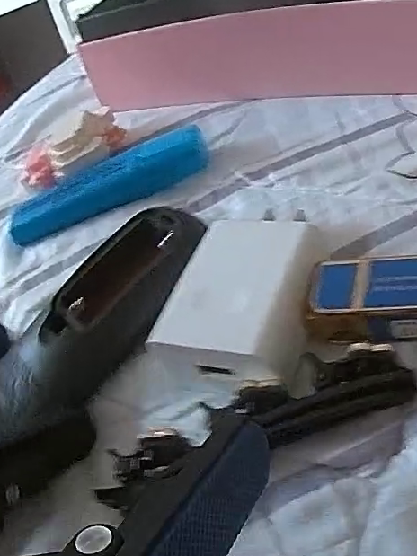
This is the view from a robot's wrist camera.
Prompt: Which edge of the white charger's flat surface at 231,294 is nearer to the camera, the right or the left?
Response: right

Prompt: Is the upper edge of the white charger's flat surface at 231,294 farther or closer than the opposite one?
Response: farther

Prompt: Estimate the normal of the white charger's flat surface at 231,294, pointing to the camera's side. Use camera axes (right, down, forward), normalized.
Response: (-0.39, -0.65, -0.66)

